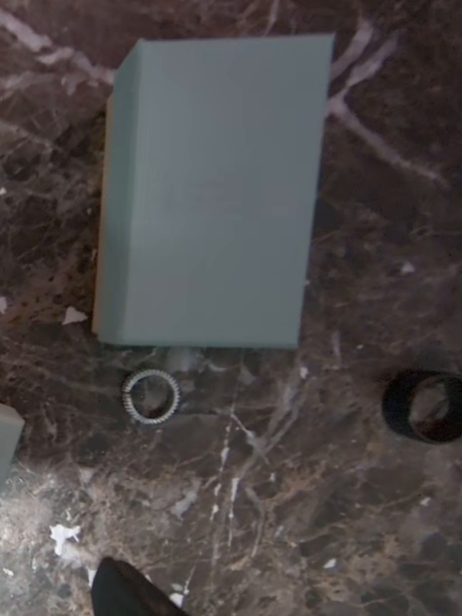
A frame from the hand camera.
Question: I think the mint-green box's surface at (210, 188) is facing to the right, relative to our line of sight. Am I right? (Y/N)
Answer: Y

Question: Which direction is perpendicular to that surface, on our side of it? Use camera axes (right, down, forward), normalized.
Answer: x=0.58, y=0.01, z=-0.81

